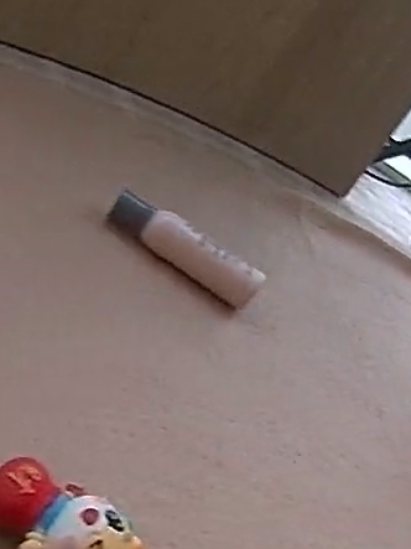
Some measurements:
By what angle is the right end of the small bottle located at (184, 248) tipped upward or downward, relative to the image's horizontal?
34 deg down.

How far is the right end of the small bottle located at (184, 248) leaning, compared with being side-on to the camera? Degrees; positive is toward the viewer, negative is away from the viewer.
2

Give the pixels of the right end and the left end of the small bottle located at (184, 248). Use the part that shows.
(253, 297) and (114, 202)

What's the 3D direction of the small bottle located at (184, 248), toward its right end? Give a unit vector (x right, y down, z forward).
[0.81, 0.59, 0.01]

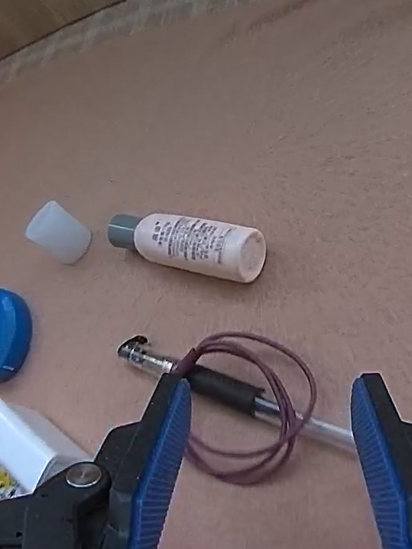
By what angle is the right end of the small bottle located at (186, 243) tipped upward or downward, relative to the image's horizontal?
12 deg down.

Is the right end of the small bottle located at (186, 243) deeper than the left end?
No.

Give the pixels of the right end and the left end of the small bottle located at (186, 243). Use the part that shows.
(265, 260) and (108, 227)

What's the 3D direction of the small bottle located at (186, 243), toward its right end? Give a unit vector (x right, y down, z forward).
[0.79, 0.19, -0.59]

